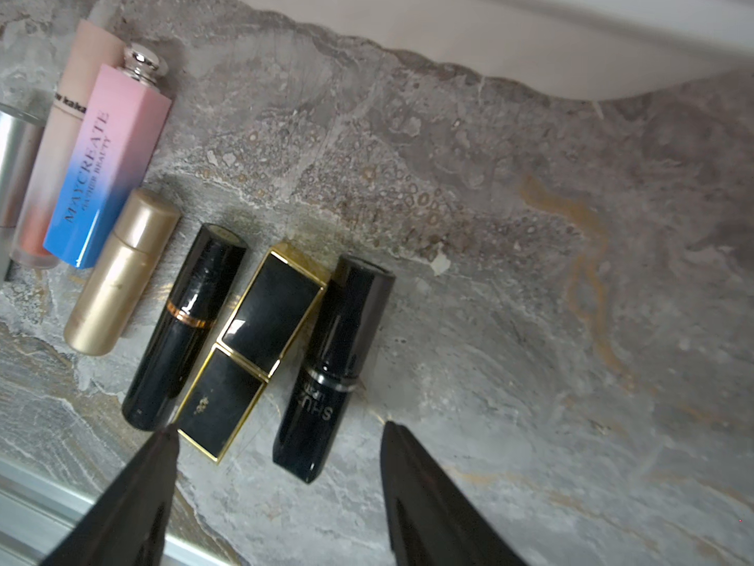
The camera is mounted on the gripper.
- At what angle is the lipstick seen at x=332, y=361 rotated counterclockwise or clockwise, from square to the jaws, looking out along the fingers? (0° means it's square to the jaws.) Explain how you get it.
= Ends: upper x=368, y=262; lower x=291, y=473
Axis, lower to upper (right, down, forward): [0.37, -0.92, -0.13]
Fingers: [-0.22, -0.52, 0.82]
Result: CW by 20°
